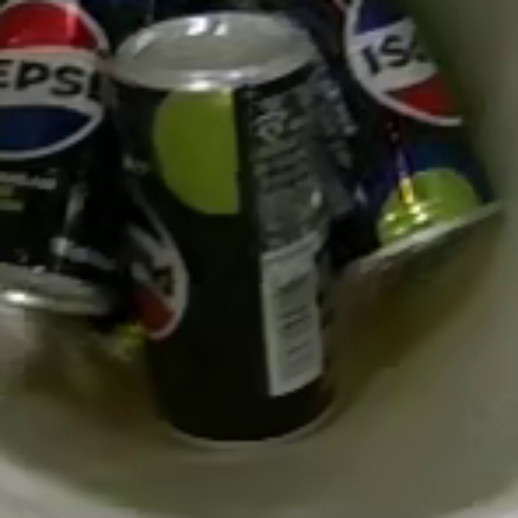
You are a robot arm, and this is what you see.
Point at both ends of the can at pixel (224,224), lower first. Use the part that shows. (239,441) and (209,14)
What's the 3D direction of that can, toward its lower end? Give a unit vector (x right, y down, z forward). [0.06, 0.96, 0.27]
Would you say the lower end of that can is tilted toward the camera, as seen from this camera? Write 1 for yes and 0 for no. 0
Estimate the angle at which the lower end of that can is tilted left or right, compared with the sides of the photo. 4° right.
